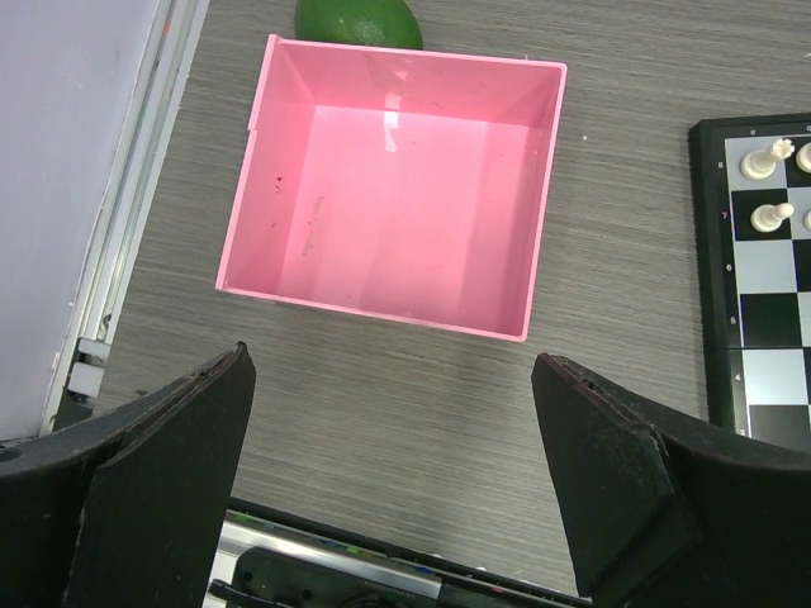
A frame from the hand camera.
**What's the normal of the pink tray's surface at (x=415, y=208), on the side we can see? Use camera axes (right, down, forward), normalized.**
(-0.12, -0.10, -0.99)

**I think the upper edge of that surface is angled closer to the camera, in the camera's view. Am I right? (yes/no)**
No

